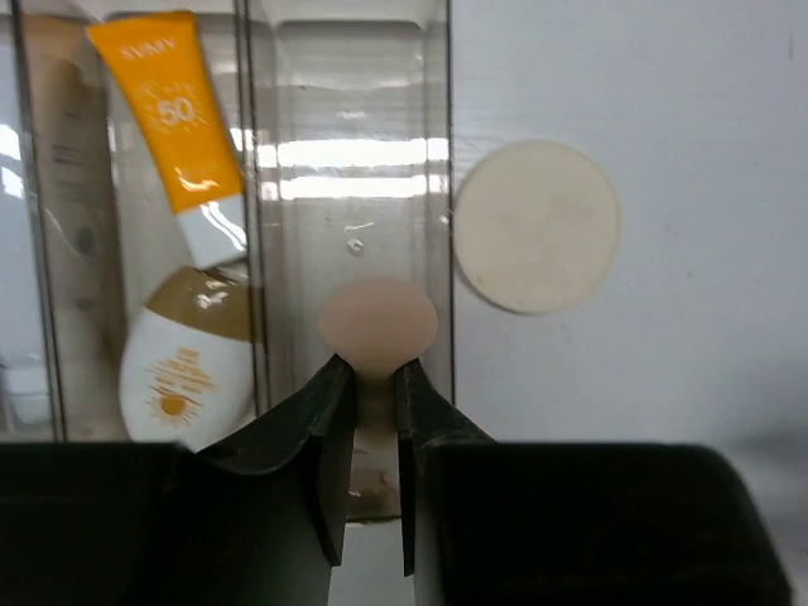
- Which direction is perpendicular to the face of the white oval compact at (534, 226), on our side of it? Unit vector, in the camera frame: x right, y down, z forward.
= (0.10, 0.14, -0.99)
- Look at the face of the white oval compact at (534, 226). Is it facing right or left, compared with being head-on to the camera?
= Right.
